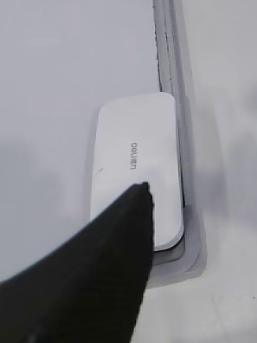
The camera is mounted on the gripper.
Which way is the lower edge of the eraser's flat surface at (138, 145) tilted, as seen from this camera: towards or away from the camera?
Towards the camera.
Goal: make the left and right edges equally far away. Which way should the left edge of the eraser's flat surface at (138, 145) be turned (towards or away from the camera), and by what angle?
Turn it towards the camera by 19°.
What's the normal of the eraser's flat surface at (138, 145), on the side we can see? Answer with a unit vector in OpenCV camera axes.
[-0.28, -0.55, -0.79]
